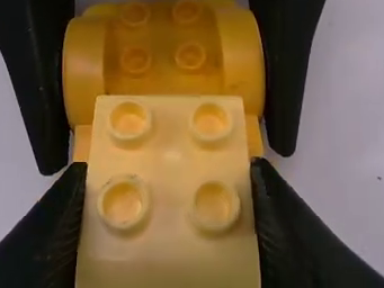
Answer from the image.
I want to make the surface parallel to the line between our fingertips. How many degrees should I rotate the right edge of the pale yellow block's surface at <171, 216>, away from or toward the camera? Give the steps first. Normal (right, down, forward): (0.05, -0.41, -0.91)
Line between the fingertips: (1.00, -0.02, 0.04)
Result: turn it 1° toward the camera
